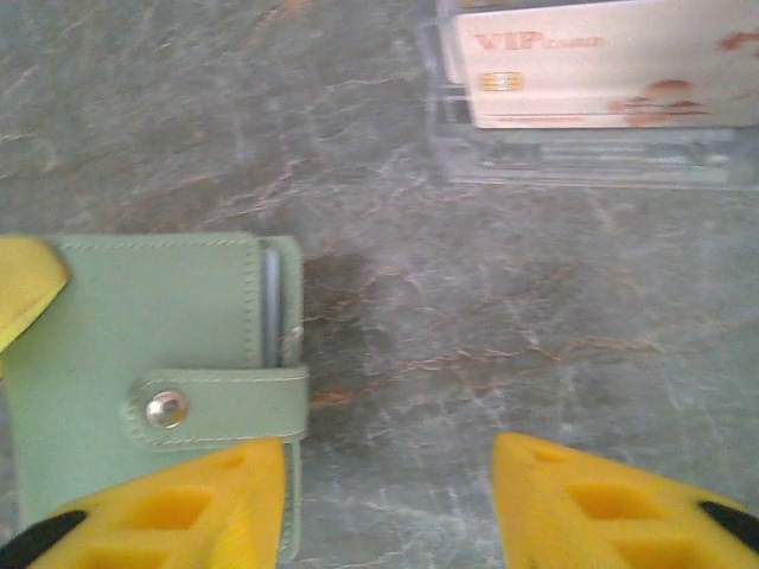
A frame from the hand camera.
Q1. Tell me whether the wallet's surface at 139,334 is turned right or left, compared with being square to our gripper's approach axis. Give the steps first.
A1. Normal (right, down, forward): (0.11, -0.10, -0.99)
Fingers: (0.01, -0.44, 0.90)
Result: Right

